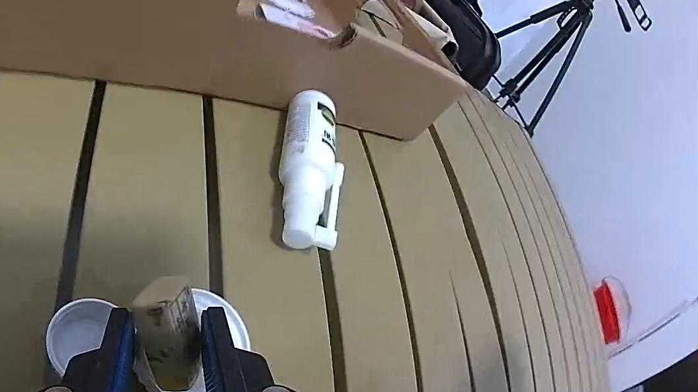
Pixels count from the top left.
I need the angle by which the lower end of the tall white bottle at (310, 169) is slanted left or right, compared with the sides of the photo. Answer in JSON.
{"direction": "none", "degrees": 0}
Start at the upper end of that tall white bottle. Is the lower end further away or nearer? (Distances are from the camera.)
Nearer.
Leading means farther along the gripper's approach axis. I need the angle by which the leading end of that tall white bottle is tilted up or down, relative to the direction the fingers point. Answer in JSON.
{"direction": "up", "degrees": 49}
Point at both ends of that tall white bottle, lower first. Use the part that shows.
(308, 249) and (308, 90)
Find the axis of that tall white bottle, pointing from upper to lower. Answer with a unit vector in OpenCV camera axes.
x=0.03, y=0.86, z=-0.50
